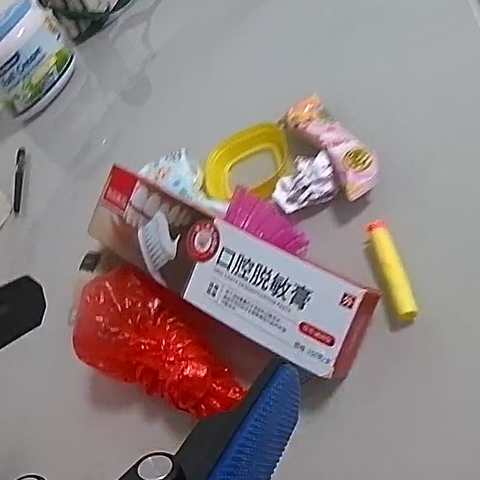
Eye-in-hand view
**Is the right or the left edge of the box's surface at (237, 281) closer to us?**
right

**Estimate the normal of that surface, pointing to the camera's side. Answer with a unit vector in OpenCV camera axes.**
x=-0.50, y=-0.16, z=-0.85

